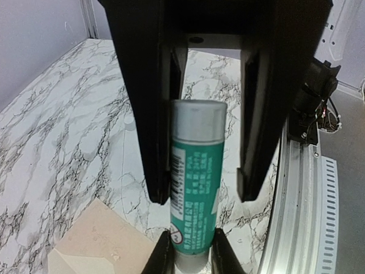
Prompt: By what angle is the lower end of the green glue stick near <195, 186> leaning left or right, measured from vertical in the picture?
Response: 3° left

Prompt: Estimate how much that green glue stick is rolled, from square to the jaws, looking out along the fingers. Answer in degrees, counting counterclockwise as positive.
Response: -4

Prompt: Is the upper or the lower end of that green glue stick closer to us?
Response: upper

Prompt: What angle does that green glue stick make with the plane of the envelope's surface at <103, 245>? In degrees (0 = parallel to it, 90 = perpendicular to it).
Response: 52°

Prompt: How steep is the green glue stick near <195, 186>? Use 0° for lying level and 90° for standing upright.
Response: 53°

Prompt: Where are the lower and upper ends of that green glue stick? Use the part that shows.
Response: <190, 273> and <200, 100>

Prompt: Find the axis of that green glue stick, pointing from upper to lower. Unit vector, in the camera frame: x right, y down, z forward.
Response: x=-0.03, y=0.97, z=0.26

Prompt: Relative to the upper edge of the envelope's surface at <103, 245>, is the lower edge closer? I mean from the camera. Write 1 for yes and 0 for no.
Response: 1

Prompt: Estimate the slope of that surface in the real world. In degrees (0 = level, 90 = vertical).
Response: 1°

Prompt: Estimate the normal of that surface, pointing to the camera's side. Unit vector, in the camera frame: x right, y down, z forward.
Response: x=-0.02, y=-0.60, z=-0.80

